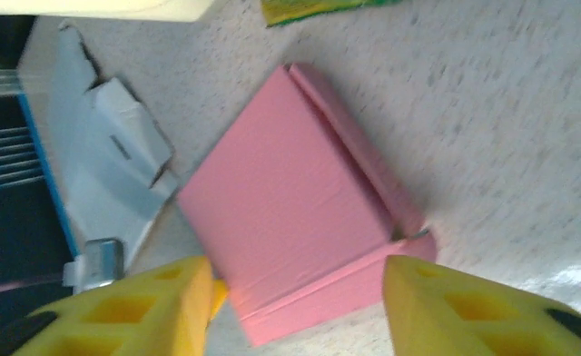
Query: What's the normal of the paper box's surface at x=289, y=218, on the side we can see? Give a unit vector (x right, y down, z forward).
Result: x=-0.68, y=0.24, z=-0.70
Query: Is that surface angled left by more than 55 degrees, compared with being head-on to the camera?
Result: no
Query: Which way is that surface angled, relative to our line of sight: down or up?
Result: down
